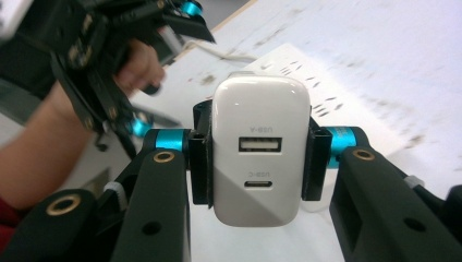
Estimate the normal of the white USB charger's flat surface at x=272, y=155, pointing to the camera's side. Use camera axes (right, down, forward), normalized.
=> [-0.05, 0.23, -0.97]
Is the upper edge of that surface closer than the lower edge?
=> Yep
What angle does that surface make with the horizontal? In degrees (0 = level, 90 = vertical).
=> 60°
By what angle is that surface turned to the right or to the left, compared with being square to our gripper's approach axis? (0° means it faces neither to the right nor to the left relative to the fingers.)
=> Left by 4°
